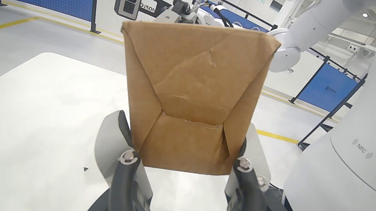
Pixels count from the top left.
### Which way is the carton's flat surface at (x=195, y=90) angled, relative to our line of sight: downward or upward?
Down

